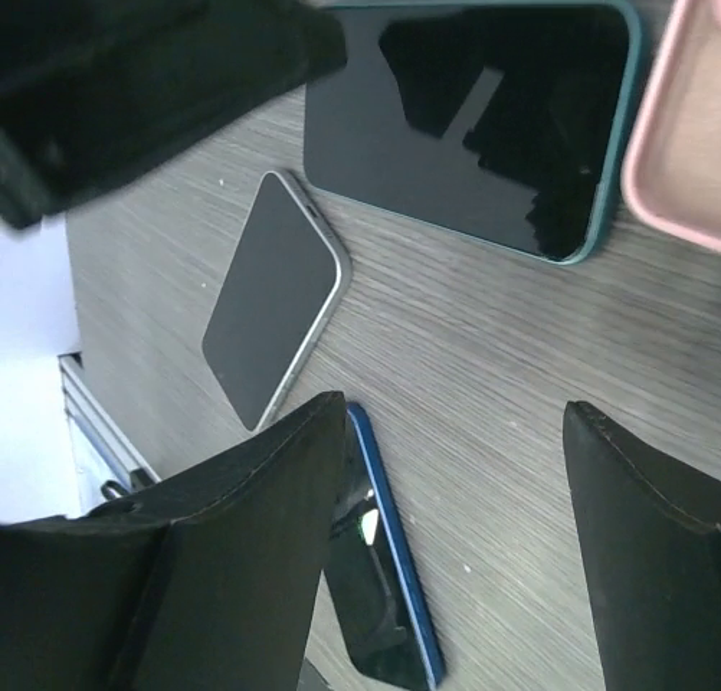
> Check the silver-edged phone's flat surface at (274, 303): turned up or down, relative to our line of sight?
down
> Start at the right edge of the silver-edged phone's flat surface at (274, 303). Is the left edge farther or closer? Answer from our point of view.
farther
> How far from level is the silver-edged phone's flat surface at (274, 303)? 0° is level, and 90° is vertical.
1°
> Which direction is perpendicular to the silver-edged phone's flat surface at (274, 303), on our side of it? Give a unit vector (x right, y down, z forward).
x=-0.76, y=0.21, z=-0.61
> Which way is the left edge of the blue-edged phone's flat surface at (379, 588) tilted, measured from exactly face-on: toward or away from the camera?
away
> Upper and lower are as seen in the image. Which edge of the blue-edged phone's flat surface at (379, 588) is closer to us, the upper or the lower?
upper
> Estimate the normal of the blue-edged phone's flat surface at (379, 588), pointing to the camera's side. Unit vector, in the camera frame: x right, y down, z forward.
x=-0.78, y=0.20, z=-0.60
